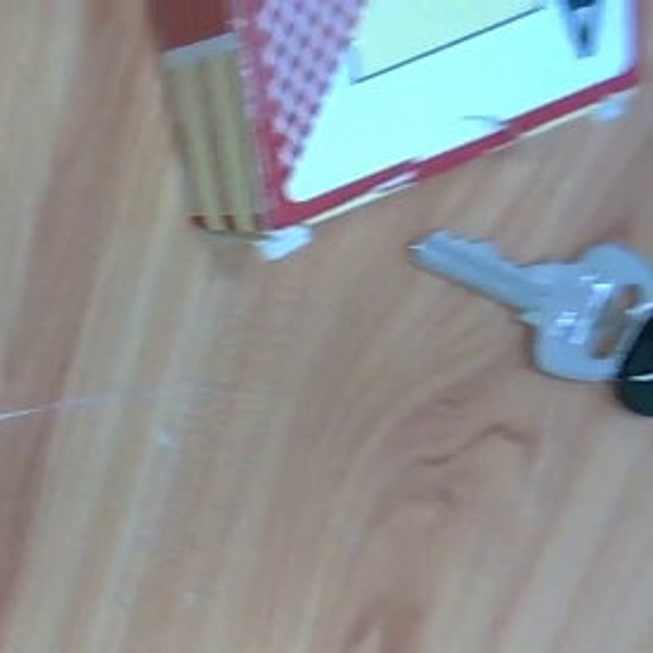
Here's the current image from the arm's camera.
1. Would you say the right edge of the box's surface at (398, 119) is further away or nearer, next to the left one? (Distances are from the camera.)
further away
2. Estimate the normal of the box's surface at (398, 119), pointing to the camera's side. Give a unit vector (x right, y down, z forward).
x=0.63, y=0.11, z=-0.77
